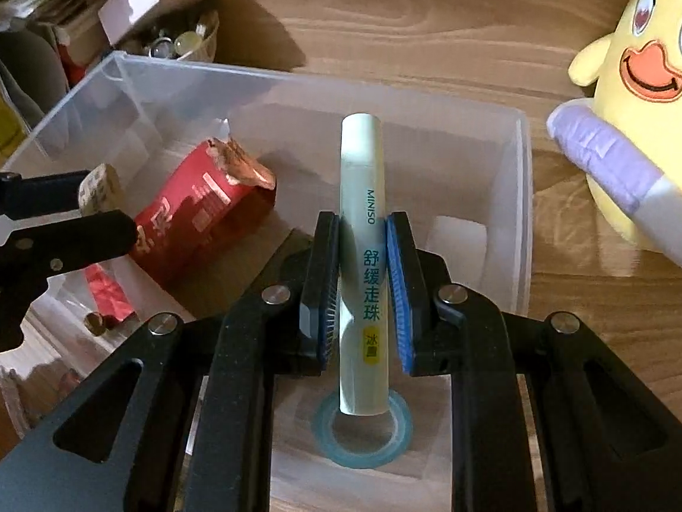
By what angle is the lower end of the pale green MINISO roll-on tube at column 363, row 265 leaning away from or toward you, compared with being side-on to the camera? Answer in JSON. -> {"direction": "toward", "degrees": 12}
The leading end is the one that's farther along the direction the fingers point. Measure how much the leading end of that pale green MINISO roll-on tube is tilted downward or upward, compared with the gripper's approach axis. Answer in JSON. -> {"direction": "up", "degrees": 45}
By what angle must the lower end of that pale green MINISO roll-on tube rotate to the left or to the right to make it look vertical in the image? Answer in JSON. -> {"turn": "left", "degrees": 1}
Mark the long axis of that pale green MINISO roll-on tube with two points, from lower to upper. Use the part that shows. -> column 365, row 415 and column 360, row 113
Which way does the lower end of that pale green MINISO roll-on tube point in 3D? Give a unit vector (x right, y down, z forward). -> (-0.01, 0.98, -0.20)
